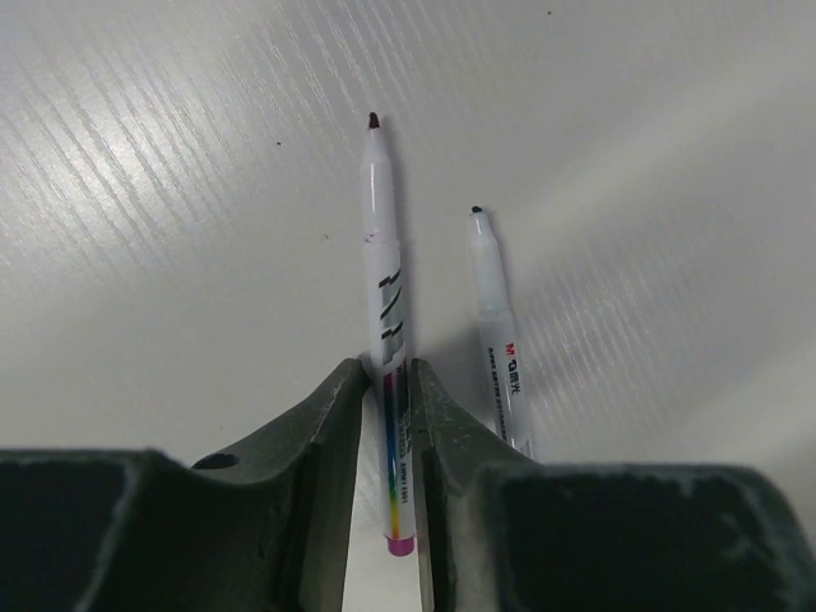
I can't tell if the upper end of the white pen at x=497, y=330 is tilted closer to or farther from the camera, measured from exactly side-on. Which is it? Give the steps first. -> Ends: upper x=476, y=206; lower x=518, y=458
Axis, lower to upper (right, down, forward): (-0.19, -0.97, -0.14)
Result: Closer
